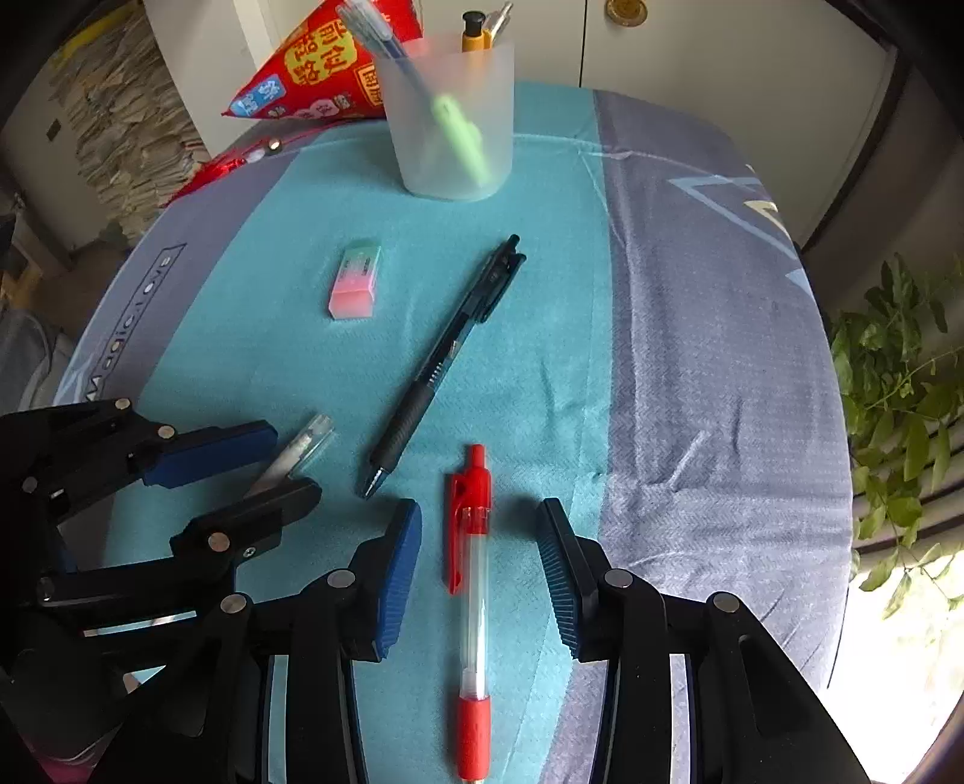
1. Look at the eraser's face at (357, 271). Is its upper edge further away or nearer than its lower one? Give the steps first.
Normal (right, down, forward): [-0.03, -0.45, -0.89]
Result: Further away
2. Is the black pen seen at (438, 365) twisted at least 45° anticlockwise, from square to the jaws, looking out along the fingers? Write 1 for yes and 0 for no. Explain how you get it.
Ends: upper (521, 238); lower (360, 496)
Axis, lower to upper (right, down, forward): [0.45, -0.81, 0.38]
Fingers: [-0.01, -0.20, 0.98]
Result: 0
